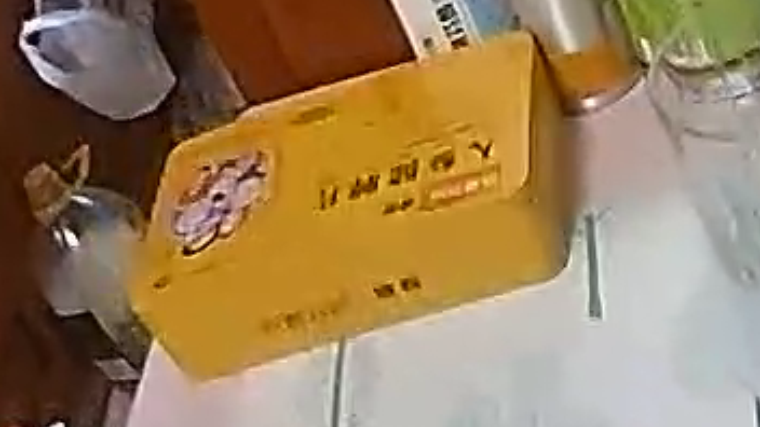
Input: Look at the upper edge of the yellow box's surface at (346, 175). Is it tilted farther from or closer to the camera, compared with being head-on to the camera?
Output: farther
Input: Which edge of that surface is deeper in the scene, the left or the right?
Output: left
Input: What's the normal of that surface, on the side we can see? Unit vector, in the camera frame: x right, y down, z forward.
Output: x=-0.41, y=-0.68, z=-0.61
